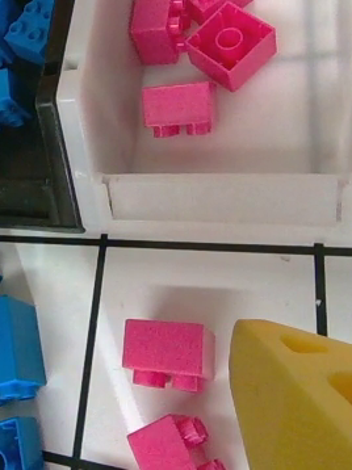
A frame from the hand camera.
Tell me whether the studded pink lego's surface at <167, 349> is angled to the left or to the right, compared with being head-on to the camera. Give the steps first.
Normal (right, down, forward): [-0.20, -0.29, -0.93]
Result: to the left
